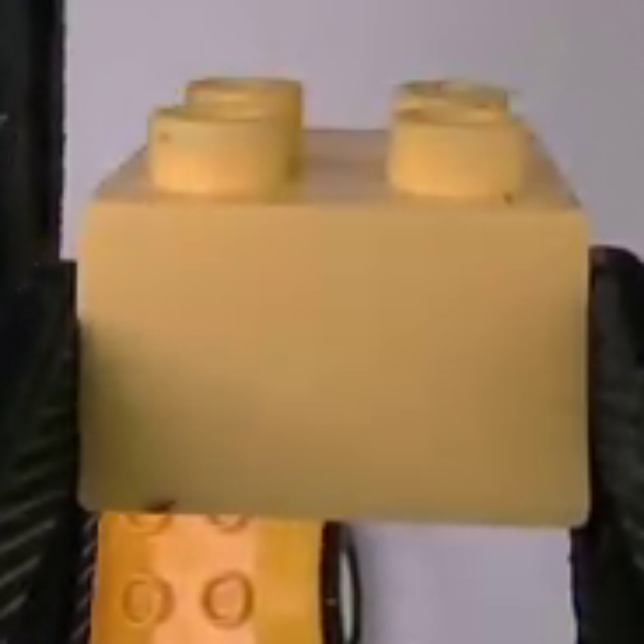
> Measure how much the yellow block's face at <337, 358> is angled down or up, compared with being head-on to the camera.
down by 17°
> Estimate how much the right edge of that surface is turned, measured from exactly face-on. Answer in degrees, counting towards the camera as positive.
2
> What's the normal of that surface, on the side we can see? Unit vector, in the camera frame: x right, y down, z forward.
[-0.05, 0.27, -0.96]
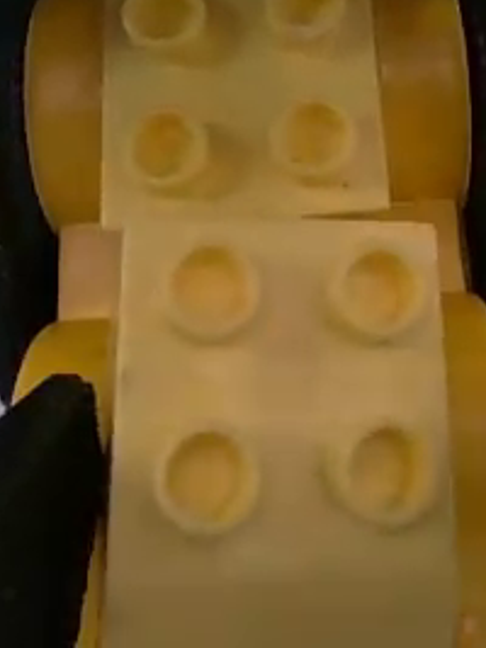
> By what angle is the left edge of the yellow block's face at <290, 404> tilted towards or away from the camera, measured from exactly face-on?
towards the camera by 3°
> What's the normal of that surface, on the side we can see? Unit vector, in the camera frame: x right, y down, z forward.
[0.01, -0.14, -0.99]
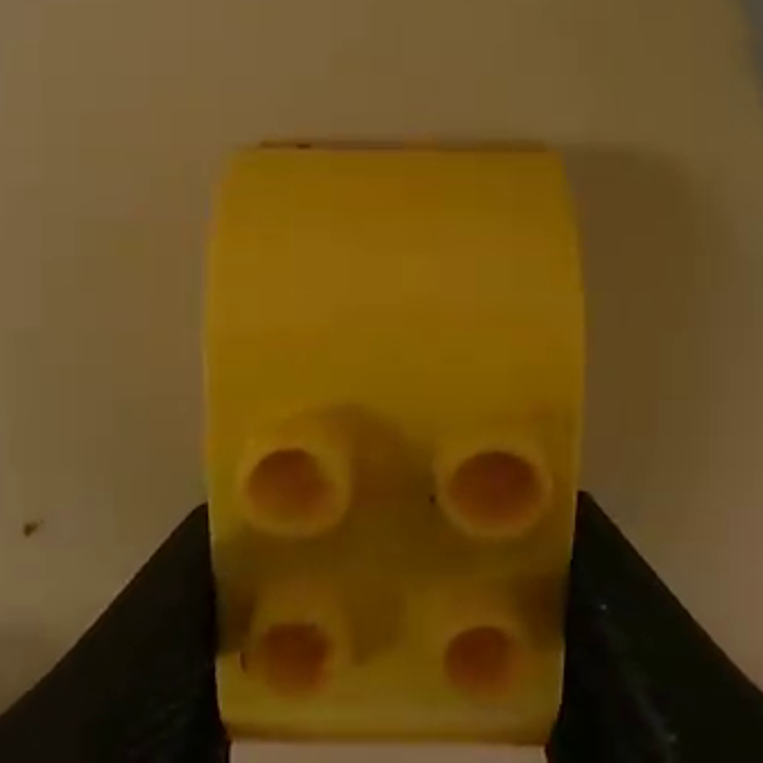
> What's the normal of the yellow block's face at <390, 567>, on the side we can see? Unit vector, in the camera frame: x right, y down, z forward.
[-0.01, 0.32, -0.95]
